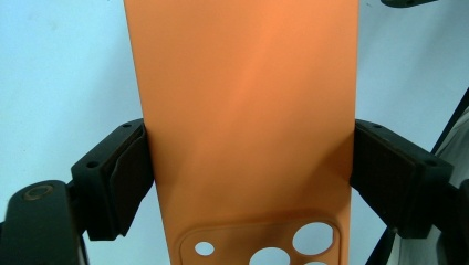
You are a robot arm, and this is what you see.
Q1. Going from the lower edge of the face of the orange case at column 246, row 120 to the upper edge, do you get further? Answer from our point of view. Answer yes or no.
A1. no

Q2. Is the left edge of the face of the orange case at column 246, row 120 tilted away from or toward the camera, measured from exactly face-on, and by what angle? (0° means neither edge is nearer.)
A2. 4° toward

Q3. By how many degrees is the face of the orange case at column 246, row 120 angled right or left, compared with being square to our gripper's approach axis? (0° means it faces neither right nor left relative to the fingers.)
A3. 1° right

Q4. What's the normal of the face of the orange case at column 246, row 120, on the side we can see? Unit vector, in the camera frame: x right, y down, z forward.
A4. [0.02, 0.23, -0.97]

